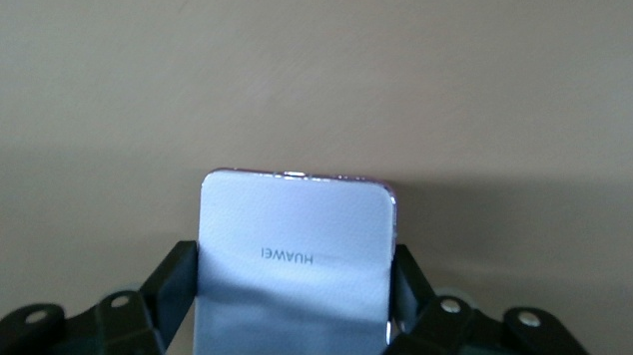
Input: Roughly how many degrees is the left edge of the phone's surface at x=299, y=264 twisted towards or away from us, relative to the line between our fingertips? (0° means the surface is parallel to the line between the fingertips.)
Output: 10° away
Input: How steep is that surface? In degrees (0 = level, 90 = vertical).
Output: 4°
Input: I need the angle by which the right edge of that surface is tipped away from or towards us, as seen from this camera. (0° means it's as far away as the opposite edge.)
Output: 14° towards
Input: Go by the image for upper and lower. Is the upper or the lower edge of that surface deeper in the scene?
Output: Lower
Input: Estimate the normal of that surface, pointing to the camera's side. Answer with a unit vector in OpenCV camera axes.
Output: x=-0.18, y=0.11, z=-0.98
